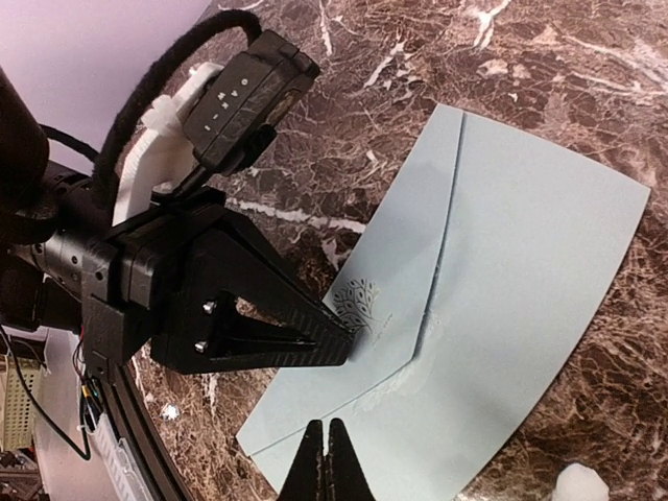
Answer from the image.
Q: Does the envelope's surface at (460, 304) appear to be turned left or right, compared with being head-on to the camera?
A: left
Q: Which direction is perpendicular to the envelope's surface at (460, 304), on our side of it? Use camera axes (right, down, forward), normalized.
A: [-0.57, -0.26, -0.78]
